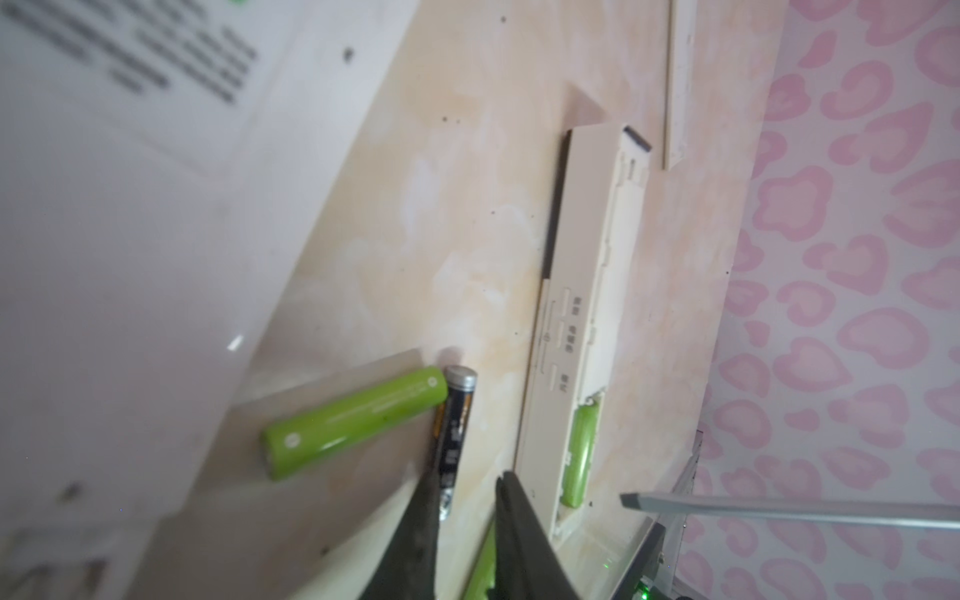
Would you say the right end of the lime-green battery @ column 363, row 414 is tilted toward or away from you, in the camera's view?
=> Away.
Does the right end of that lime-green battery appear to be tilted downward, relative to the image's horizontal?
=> No.
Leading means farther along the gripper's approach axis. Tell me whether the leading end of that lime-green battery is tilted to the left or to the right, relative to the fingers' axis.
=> Right.
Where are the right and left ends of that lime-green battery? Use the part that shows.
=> column 444, row 378 and column 265, row 457
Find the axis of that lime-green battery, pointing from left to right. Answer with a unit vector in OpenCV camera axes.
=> [0.70, -0.17, 0.69]
